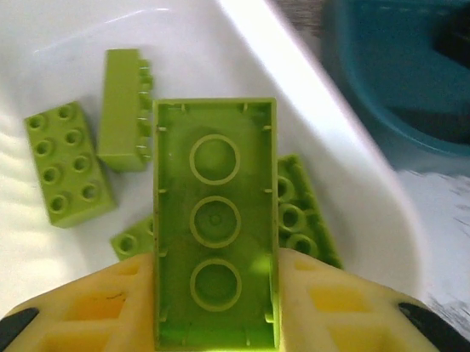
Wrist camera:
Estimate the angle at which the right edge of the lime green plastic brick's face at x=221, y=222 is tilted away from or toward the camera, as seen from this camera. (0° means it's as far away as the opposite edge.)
1° away from the camera
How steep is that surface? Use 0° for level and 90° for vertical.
11°
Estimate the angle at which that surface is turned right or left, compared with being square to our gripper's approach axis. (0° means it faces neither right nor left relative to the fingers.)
0°
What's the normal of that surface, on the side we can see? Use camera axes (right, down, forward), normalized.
(0.05, -0.05, -1.00)
